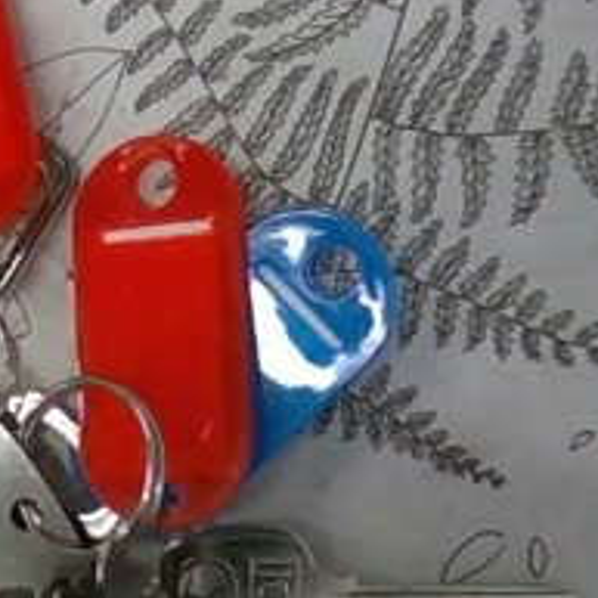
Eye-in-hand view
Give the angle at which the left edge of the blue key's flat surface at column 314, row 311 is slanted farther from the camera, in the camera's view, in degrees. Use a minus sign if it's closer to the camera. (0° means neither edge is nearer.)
5
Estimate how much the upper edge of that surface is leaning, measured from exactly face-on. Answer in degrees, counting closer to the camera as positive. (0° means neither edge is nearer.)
-4
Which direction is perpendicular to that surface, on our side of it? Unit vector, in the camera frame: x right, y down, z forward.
[-0.11, -0.07, -0.99]
